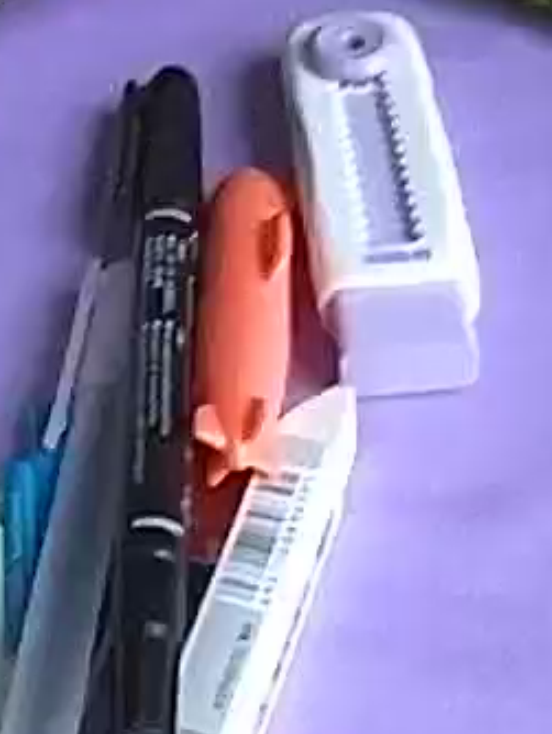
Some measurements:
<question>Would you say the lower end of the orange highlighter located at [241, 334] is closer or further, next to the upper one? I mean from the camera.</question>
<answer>closer</answer>
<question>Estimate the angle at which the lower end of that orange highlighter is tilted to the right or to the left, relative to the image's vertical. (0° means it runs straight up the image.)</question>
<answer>4° left</answer>
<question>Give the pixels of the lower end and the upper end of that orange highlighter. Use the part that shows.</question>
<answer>[228, 502] and [252, 167]</answer>
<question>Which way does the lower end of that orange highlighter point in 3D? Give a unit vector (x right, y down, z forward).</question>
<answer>[-0.04, 0.72, -0.70]</answer>
